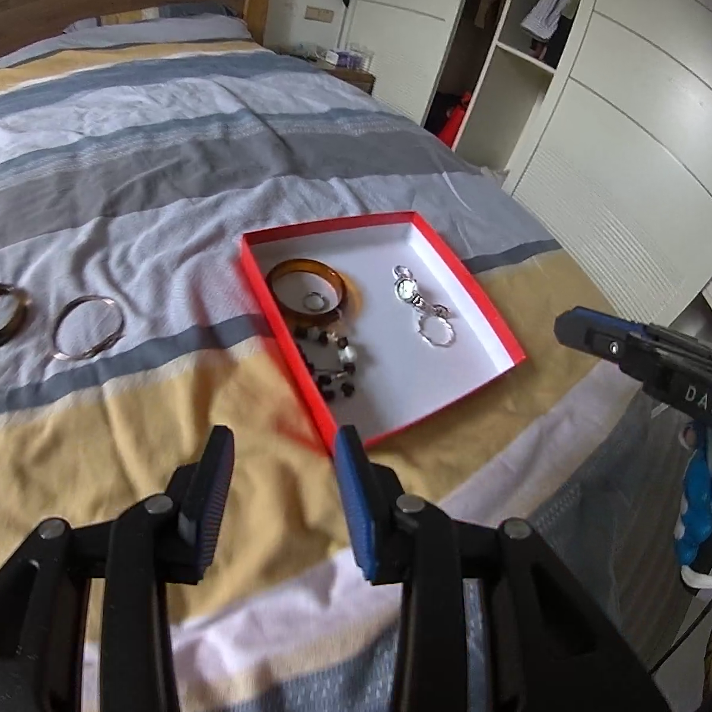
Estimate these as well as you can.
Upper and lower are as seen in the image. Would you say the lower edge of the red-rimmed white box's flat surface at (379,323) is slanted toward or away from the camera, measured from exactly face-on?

toward

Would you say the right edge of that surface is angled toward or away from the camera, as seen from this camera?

away

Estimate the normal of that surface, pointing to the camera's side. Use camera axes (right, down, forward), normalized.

(0.32, -0.50, -0.81)

